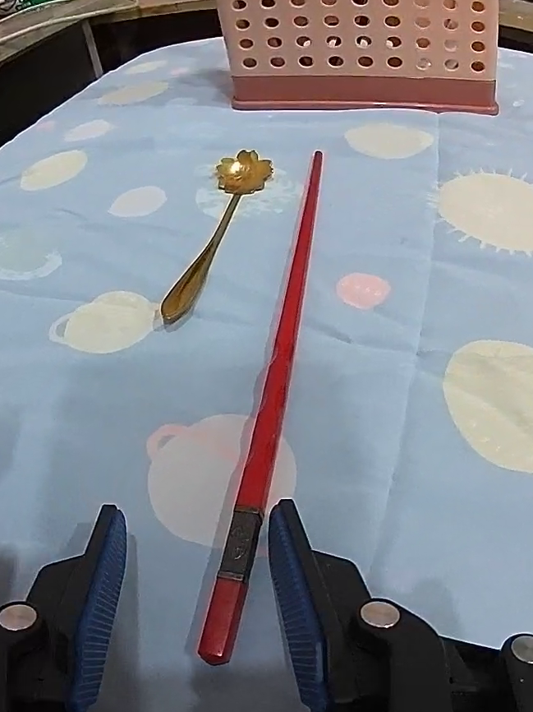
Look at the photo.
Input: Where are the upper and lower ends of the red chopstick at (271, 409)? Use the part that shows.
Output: (318, 151) and (210, 664)
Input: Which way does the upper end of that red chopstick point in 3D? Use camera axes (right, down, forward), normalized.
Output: [0.17, -0.73, 0.66]
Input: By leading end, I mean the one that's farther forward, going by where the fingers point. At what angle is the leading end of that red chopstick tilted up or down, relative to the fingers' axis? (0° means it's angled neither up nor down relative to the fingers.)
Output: 39° up
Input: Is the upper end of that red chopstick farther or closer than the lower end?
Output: farther
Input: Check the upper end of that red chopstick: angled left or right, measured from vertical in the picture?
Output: right
